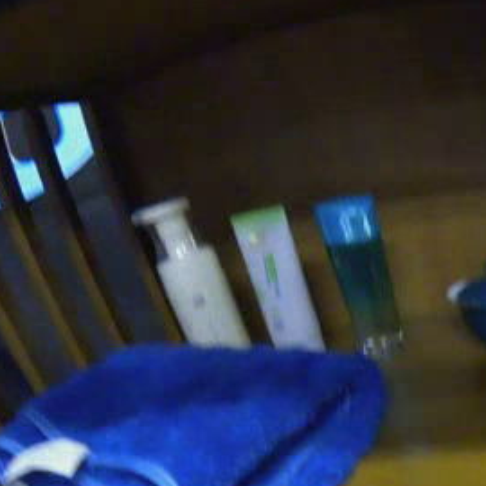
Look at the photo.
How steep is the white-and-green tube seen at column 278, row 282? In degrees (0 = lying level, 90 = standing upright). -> 79 deg
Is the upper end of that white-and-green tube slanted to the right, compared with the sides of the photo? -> no
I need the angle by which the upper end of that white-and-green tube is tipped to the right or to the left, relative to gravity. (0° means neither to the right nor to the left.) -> to the right by 2 deg
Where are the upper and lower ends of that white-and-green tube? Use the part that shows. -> column 253, row 211 and column 303, row 355
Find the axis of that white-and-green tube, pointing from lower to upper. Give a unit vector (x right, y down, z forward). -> x=-0.31, y=-0.95, z=0.03
